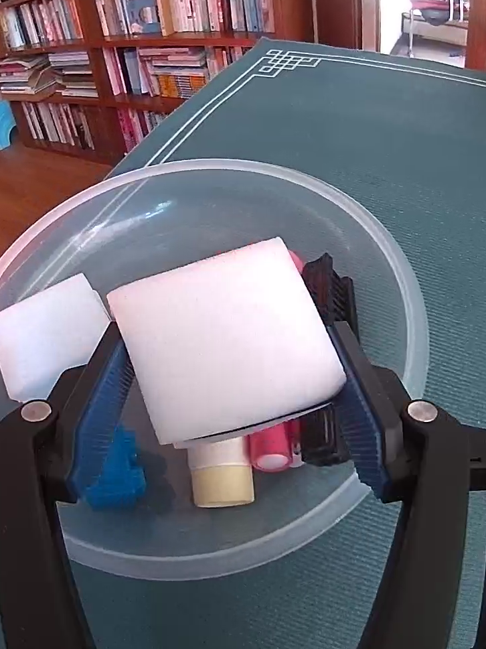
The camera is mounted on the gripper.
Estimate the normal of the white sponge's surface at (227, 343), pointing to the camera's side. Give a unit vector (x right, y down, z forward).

[-0.10, -0.35, -0.93]

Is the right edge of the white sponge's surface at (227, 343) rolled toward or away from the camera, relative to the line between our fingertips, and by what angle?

8 deg toward.

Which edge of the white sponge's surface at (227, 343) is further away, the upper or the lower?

Upper.

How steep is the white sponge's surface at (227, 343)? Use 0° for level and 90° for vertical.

13 deg.

